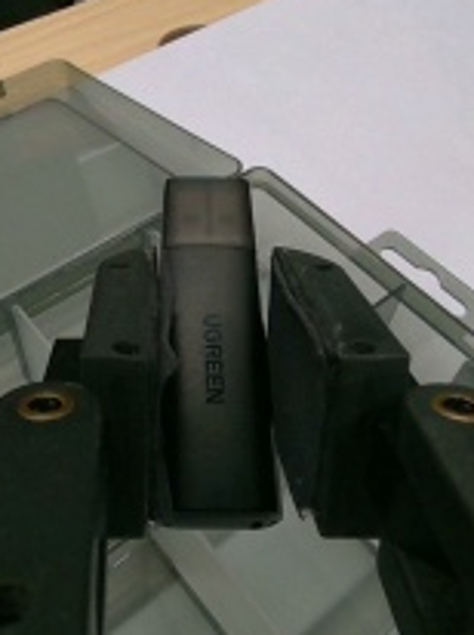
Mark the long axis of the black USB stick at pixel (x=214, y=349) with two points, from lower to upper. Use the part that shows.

(x=222, y=527) and (x=205, y=177)

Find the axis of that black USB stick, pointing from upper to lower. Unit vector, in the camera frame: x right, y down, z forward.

x=0.06, y=0.88, z=-0.46

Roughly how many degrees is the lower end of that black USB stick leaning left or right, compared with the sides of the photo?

3° right

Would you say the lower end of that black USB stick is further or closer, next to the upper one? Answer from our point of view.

closer

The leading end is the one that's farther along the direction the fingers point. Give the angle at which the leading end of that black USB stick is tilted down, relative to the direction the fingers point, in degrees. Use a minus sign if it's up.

-44

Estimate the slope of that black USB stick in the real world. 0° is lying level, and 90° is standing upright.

8°

